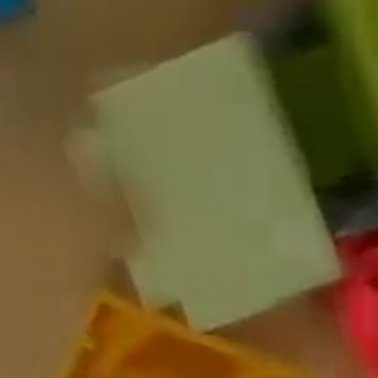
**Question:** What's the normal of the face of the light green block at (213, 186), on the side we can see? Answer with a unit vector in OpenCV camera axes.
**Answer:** (0.01, 0.06, -1.00)

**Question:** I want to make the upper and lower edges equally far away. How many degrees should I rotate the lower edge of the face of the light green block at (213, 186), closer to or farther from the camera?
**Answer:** Turn it closer to the camera by 3°

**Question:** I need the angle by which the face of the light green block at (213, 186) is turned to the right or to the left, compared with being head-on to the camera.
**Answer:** To the right by 2°

